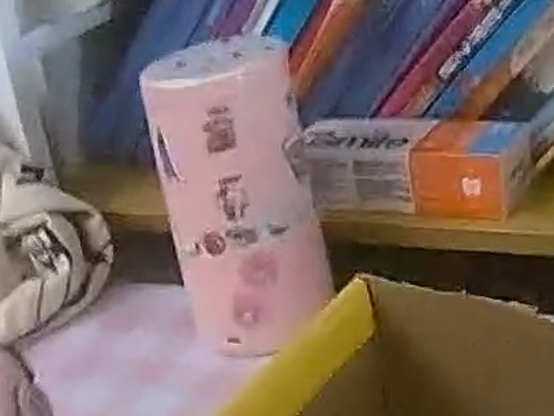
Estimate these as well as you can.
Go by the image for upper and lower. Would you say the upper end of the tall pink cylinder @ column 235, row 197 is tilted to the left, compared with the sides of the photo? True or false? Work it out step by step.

Ends: upper column 200, row 43; lower column 276, row 350
Result: True

